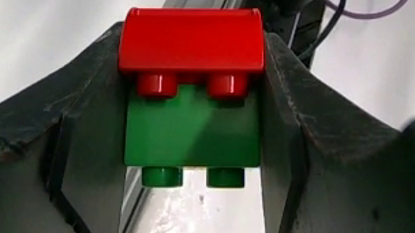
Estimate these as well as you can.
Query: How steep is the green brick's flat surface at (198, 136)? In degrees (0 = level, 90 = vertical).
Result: 43°.
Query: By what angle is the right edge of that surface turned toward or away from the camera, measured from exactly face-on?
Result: Toward by 4°.
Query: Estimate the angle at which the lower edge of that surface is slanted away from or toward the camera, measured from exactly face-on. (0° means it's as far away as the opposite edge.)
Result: Away by 3°.
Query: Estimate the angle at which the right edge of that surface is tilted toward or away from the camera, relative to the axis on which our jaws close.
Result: Toward by 2°.
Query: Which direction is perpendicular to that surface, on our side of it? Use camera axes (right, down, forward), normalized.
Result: (-0.06, 0.03, -1.00)
